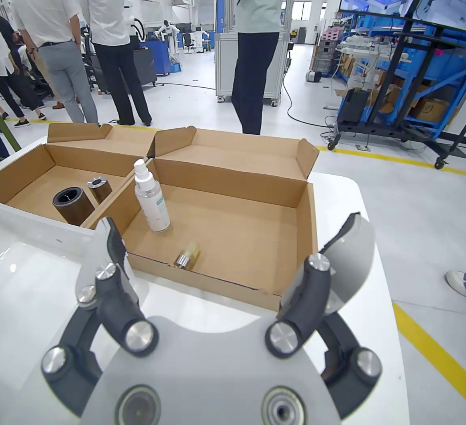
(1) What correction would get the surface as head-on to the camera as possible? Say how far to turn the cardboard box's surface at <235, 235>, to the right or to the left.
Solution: turn it 3 degrees to the left
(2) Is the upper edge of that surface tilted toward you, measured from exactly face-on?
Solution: no
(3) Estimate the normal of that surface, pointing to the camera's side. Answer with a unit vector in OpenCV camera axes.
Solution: [0.04, -0.67, -0.75]
